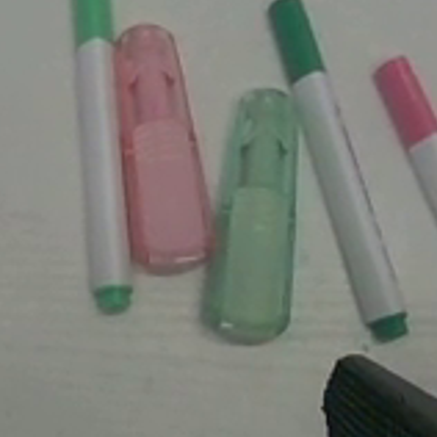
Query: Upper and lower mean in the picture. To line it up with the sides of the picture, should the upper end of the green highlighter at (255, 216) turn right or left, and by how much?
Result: Turn it 5 degrees left
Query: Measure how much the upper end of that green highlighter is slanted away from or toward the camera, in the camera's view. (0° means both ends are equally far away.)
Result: 19 degrees away
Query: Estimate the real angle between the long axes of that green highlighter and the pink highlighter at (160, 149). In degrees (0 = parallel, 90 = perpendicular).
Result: 15 degrees
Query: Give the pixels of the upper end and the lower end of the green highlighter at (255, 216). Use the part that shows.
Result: (267, 89) and (243, 342)
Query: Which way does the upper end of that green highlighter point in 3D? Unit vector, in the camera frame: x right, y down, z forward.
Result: (0.09, -0.95, 0.31)
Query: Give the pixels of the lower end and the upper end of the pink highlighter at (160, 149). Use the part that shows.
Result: (179, 271) and (140, 25)
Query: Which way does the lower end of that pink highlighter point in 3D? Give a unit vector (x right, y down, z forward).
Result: (0.16, 0.94, -0.29)
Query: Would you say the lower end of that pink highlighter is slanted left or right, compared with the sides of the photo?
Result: Right
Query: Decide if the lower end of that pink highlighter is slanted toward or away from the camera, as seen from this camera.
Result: Toward
